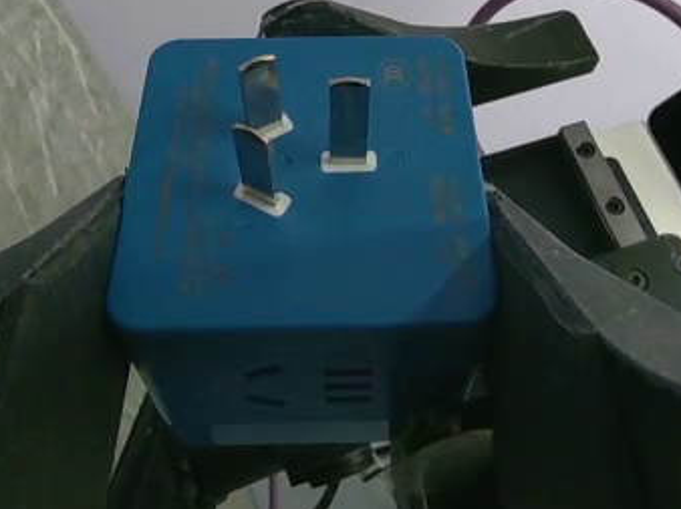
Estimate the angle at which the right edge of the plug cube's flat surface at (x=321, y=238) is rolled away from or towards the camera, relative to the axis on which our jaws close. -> away from the camera by 2°
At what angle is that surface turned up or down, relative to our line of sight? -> up by 28°
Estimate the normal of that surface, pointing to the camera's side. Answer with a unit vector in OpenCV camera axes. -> (0.02, -0.45, -0.89)
